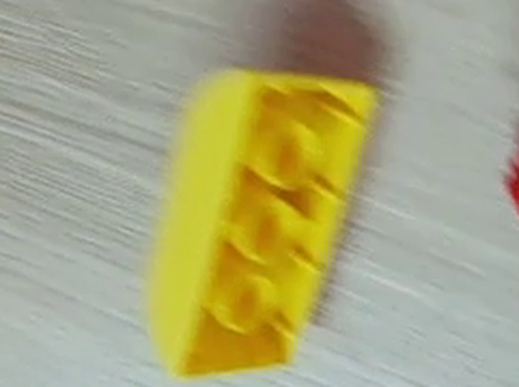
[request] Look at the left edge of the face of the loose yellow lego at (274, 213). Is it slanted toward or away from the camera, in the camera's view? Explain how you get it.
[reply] Normal (right, down, forward): [0.57, 0.36, -0.74]
Result: Toward.
